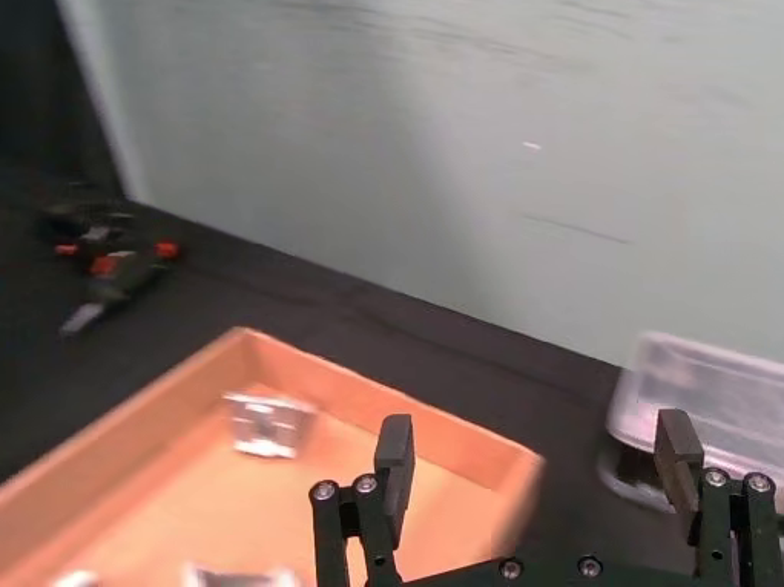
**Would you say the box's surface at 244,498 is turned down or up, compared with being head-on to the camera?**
Up.

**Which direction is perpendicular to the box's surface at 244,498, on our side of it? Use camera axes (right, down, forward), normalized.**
x=-0.02, y=-0.81, z=-0.58

